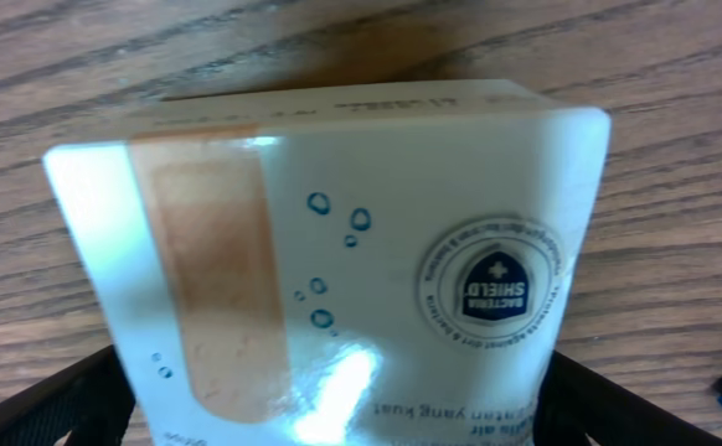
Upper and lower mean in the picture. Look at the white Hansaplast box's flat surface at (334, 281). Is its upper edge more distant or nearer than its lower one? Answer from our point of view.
Nearer

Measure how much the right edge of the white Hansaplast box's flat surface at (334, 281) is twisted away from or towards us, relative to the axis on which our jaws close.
Towards us by 6°

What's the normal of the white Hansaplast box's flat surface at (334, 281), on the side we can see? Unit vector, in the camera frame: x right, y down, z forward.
(-0.03, 0.38, -0.92)

